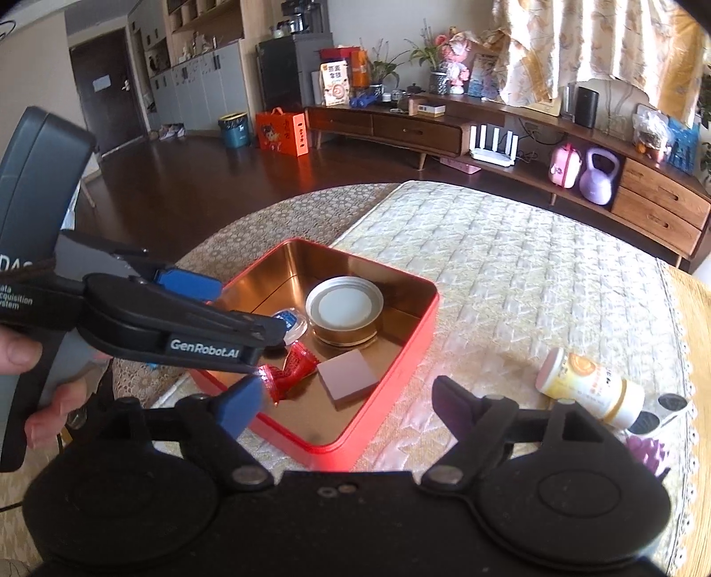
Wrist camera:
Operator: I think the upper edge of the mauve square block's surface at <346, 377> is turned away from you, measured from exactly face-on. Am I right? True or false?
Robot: true
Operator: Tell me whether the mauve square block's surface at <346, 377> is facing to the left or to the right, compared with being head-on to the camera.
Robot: to the left
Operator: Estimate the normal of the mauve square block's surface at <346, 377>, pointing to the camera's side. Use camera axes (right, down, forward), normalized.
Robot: [-0.10, -0.71, -0.69]
